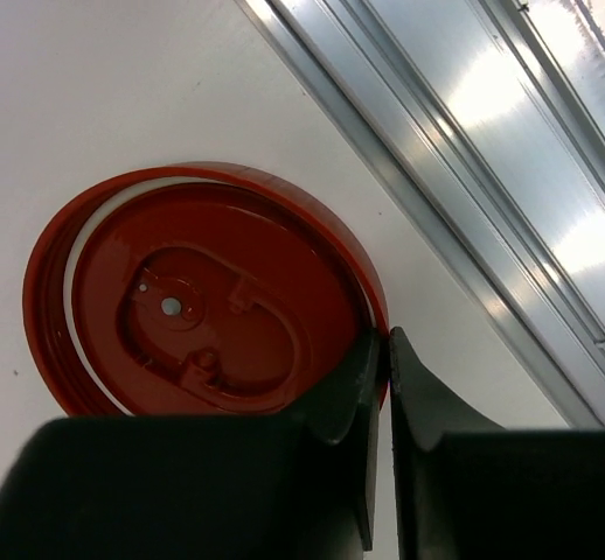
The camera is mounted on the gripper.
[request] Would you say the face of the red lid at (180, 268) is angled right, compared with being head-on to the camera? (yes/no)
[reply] no
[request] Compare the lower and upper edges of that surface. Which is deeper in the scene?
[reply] the lower edge
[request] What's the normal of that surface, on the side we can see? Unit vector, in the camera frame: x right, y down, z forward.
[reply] x=-0.25, y=0.35, z=-0.90
